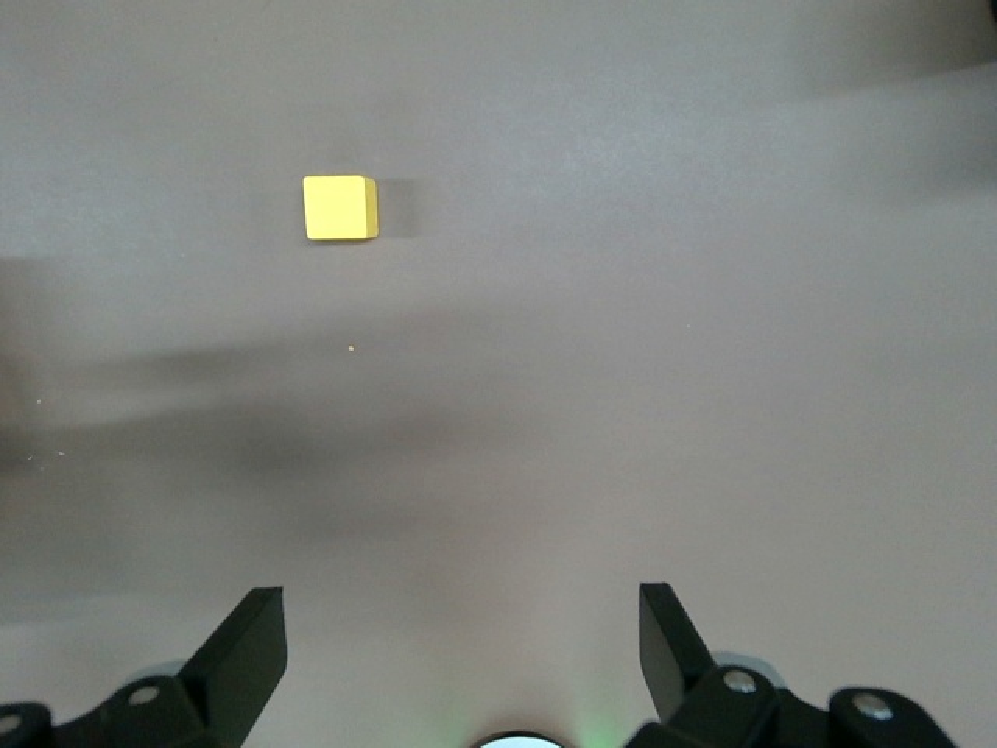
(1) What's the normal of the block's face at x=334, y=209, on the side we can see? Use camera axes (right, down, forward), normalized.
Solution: (-0.01, 0.25, -0.97)
